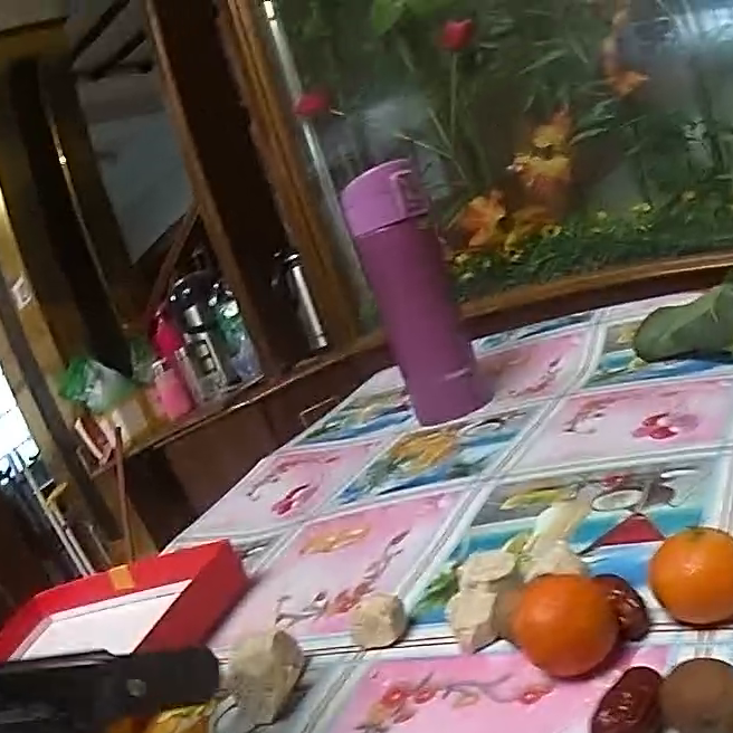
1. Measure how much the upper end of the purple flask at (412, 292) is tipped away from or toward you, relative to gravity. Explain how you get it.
Ends: upper (370, 168); lower (456, 417)
Axis, lower to upper (right, down, forward): [-0.38, -0.91, -0.16]
Up: [-0.37, -0.92, -0.12]
Result: 2° toward me
